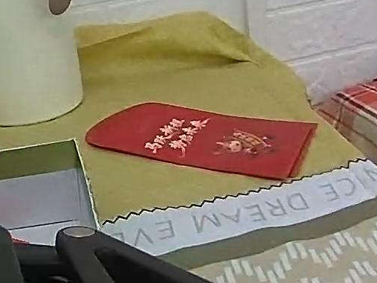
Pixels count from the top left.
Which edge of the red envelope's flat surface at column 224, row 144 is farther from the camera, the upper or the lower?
upper
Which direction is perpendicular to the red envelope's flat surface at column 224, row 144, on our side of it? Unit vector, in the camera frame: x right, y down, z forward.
[-0.05, -0.89, -0.45]
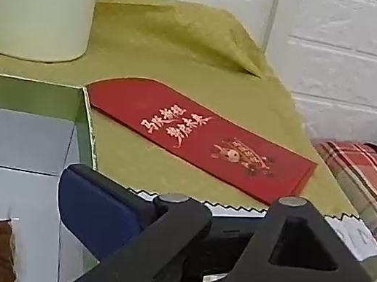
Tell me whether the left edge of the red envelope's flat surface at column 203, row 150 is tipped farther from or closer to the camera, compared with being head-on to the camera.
closer
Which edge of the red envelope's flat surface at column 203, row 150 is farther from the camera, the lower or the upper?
upper
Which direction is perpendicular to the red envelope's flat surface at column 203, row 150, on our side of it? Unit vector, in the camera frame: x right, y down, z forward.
[0.28, -0.85, -0.45]
